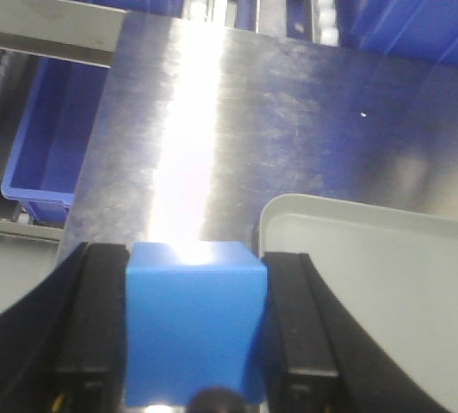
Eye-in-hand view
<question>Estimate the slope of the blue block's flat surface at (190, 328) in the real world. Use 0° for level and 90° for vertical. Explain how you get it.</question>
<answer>Normal (right, down, forward): [0.18, 0.28, -0.94]
Up: [0.22, -0.53, -0.82]
Result: 48 deg.</answer>
